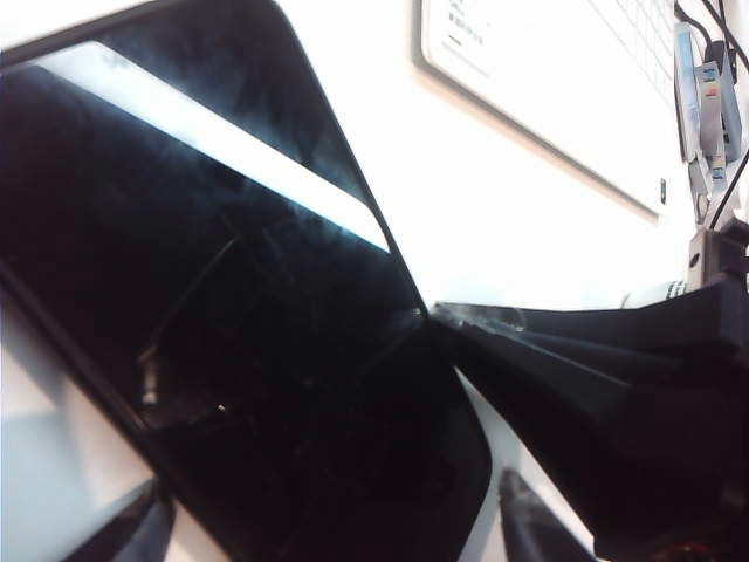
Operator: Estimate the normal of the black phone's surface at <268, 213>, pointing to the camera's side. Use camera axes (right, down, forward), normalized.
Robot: [0.75, -0.04, -0.66]
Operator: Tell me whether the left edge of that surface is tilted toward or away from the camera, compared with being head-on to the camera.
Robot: Toward.
